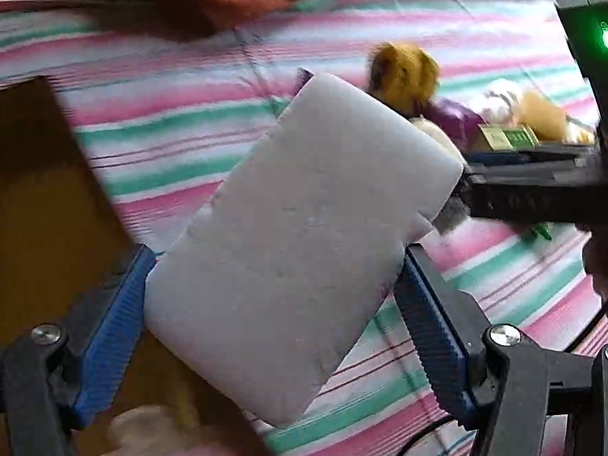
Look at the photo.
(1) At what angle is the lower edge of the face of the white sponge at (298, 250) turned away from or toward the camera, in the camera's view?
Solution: 4° toward
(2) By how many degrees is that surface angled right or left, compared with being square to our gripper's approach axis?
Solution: 4° left
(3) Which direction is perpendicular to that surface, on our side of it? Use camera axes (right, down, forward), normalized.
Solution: x=0.03, y=-0.13, z=-0.99
